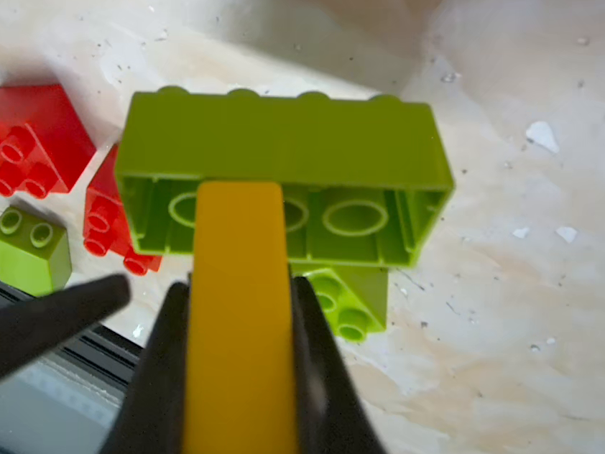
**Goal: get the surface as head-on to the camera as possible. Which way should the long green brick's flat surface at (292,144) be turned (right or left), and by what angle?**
turn it left by 6°

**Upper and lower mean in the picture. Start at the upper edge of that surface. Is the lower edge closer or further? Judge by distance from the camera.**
closer

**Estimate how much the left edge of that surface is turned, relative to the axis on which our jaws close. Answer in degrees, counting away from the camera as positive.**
0

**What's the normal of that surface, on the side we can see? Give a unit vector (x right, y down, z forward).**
[0.11, -0.38, -0.92]

